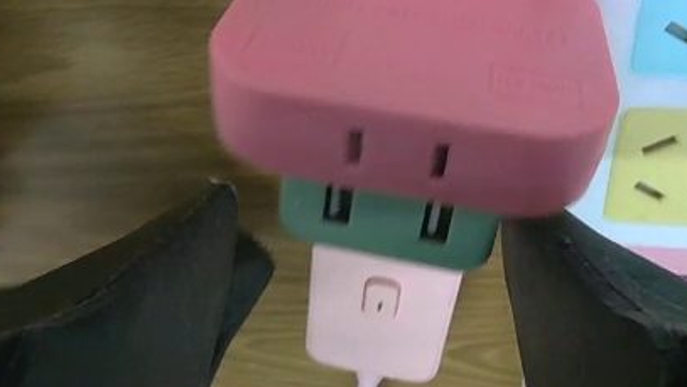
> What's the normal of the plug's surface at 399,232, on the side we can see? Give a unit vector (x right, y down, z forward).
x=-0.18, y=0.58, z=-0.79
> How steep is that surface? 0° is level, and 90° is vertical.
3°
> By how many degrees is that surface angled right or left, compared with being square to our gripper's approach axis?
7° left
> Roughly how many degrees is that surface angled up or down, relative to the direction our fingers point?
21° up
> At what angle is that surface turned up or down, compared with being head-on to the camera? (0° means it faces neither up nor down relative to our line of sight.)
39° down
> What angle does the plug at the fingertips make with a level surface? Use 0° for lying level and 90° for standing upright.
1°
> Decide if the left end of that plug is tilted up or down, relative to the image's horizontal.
up
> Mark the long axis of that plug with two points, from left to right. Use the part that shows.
277,203 and 493,250
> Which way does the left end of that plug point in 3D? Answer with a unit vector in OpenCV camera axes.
x=-0.97, y=-0.22, z=0.08
